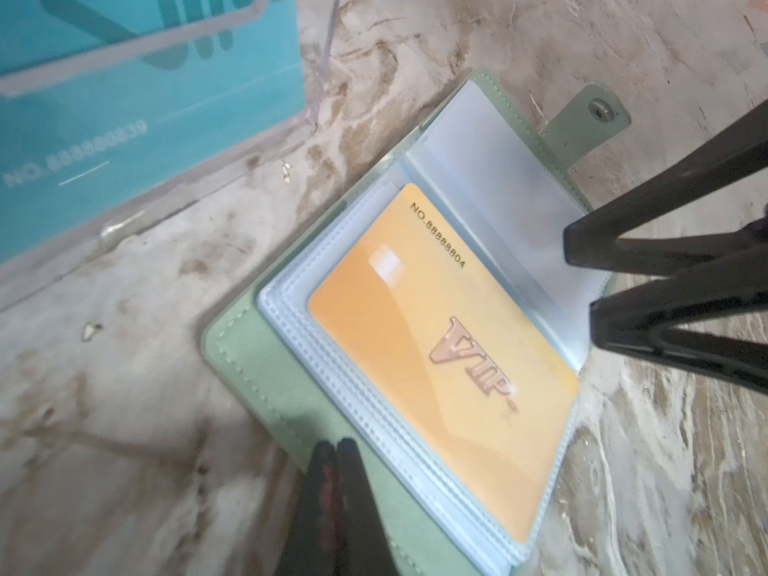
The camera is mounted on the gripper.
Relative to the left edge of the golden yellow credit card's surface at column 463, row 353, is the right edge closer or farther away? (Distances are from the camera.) farther away
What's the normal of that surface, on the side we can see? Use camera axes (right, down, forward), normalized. [0.52, -0.21, -0.83]
